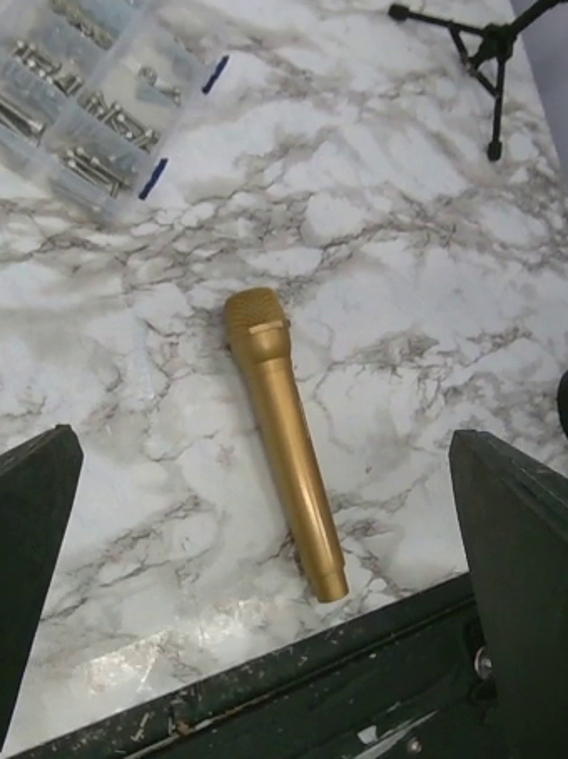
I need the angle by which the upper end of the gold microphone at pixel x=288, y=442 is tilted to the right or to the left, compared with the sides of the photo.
Left by 15 degrees.
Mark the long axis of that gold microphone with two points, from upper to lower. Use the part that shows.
x=249, y=289 and x=330, y=601
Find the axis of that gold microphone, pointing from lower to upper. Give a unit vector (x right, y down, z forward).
x=-0.25, y=-0.97, z=-0.01
